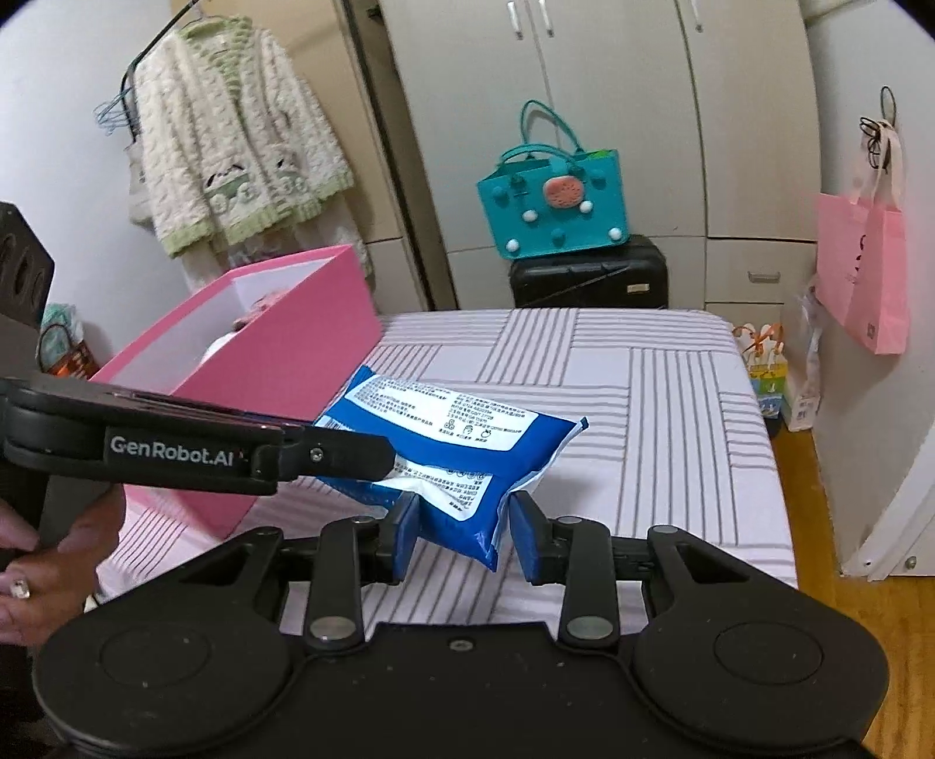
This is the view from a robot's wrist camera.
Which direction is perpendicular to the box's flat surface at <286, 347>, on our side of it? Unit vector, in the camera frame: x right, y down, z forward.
x=0.94, y=0.02, z=-0.34

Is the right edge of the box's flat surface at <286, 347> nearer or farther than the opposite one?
Farther.

